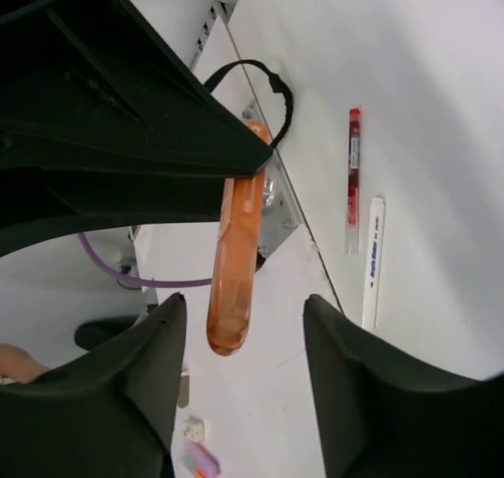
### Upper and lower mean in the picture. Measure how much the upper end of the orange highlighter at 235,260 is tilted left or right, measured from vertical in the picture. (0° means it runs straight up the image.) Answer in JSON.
{"direction": "right", "degrees": 6}

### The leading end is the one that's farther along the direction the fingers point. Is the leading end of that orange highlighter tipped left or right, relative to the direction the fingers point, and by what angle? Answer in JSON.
{"direction": "right", "degrees": 5}

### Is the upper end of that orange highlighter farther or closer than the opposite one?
farther

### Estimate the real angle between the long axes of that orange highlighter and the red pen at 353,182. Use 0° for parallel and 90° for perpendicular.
24°

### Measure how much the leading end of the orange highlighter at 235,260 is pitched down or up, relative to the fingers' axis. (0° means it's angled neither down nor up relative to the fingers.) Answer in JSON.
{"direction": "up", "degrees": 20}

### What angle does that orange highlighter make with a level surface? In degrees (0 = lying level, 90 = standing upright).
14°

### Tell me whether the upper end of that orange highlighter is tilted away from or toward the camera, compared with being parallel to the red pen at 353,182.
away

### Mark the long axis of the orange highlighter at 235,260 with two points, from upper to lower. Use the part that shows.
244,167 and 226,355

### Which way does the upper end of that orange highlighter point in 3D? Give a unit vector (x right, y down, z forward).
(0.08, -0.93, 0.36)

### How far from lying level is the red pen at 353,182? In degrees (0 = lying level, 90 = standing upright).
2°

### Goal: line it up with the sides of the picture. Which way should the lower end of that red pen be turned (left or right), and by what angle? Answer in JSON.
{"turn": "right", "degrees": 1}

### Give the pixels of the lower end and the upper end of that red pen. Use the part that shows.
351,253 and 354,108

